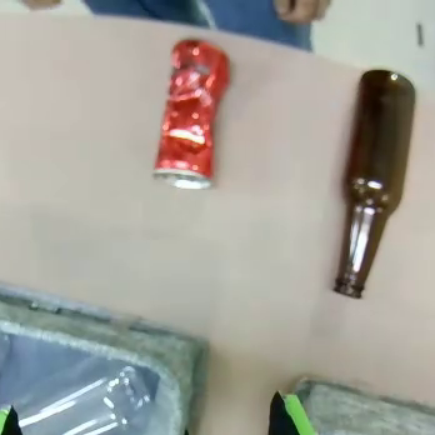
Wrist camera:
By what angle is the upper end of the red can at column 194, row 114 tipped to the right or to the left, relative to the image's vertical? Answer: To the right by 7 degrees.
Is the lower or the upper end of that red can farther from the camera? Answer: The upper end.
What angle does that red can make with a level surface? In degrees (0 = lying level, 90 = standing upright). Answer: 0 degrees.
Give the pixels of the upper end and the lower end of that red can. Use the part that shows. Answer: column 203, row 40 and column 185, row 187
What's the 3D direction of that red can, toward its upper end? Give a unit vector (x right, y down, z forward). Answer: x=0.13, y=-0.98, z=0.17
